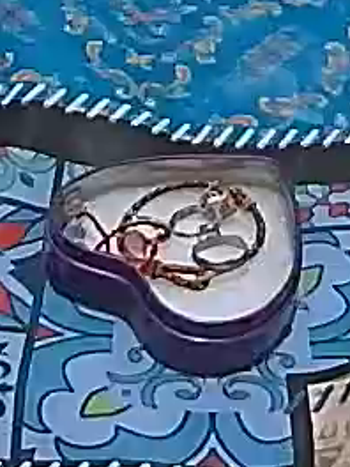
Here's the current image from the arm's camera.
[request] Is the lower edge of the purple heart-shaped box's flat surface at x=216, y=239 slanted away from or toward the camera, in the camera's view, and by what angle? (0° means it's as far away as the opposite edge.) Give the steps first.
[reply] Normal (right, down, forward): (-0.04, -0.62, -0.78)
Result: 38° toward the camera
